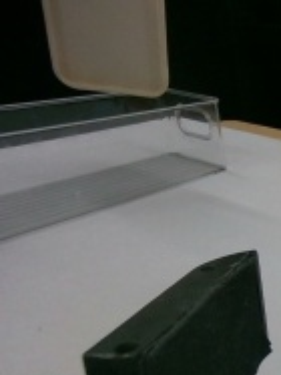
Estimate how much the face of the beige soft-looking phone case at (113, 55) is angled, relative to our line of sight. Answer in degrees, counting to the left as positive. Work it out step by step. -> Normal (right, down, forward): [-0.42, 0.24, -0.88]
Result: 27
